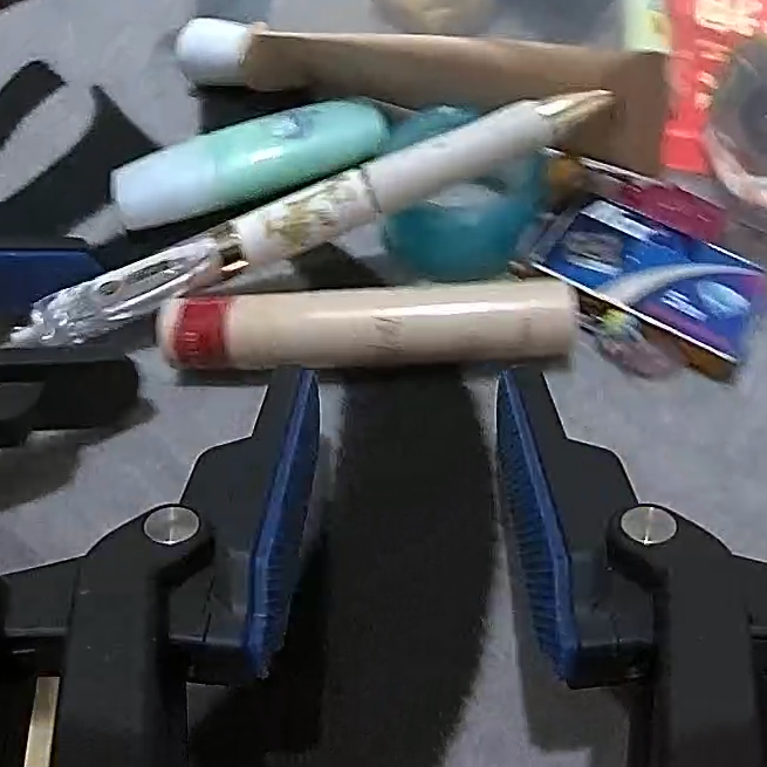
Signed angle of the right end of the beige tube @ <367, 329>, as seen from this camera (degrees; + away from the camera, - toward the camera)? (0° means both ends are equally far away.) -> -5
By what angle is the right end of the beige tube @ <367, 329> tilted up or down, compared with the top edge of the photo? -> 3 degrees up
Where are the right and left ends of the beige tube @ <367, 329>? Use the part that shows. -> <578, 315> and <157, 336>
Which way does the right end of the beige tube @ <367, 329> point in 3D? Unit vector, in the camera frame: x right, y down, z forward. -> x=1.00, y=-0.05, z=-0.06
